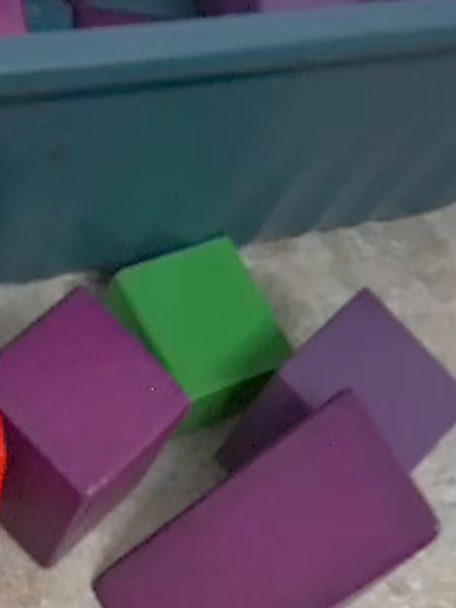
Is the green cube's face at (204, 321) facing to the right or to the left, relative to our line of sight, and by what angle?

25 degrees right

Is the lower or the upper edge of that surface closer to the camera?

lower

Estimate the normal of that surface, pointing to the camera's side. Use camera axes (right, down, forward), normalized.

x=0.38, y=-0.53, z=-0.76

